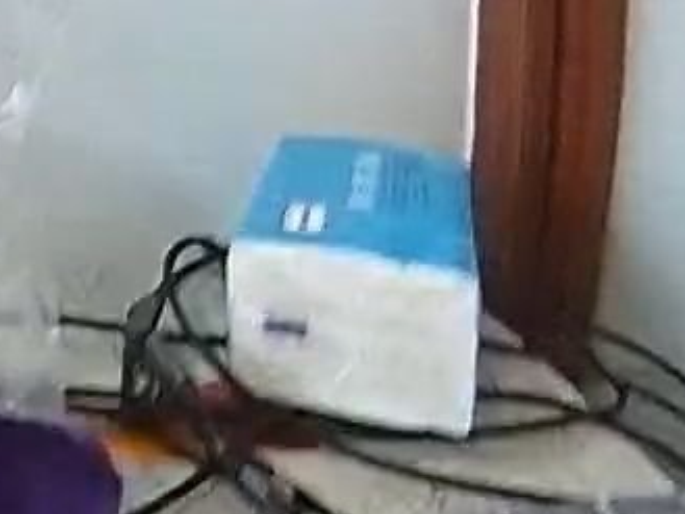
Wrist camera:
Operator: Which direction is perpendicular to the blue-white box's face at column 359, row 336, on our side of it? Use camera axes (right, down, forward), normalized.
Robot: (-0.09, 0.29, -0.95)
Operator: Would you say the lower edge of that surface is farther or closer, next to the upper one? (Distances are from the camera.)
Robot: farther
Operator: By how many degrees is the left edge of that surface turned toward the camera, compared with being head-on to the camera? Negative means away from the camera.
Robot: -5
